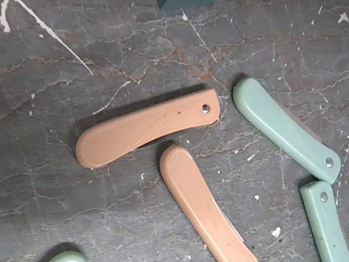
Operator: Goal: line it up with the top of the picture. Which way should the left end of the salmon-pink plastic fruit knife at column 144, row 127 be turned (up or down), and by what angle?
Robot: turn it 21 degrees up
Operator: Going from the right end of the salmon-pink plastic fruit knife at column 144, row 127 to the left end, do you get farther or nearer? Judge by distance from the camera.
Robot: nearer
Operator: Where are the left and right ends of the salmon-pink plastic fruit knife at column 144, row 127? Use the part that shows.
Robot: column 75, row 154 and column 218, row 99
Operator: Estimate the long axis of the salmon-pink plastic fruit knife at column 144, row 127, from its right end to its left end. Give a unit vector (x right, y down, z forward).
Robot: [-0.82, 0.31, -0.48]
